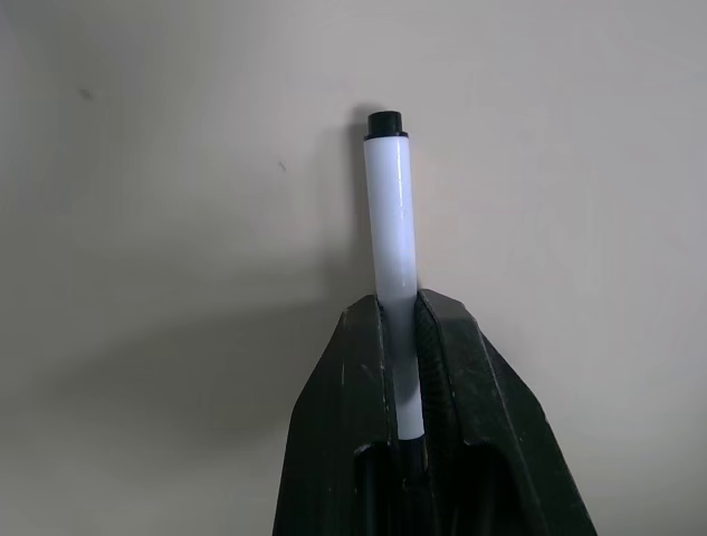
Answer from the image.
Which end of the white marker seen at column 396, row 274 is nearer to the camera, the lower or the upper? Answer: upper
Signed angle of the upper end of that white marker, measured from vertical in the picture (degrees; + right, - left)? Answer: -6
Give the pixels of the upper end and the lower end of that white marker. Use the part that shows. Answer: column 379, row 112 and column 412, row 439
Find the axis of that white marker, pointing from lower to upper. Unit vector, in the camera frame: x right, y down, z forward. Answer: [-0.12, -0.98, -0.17]
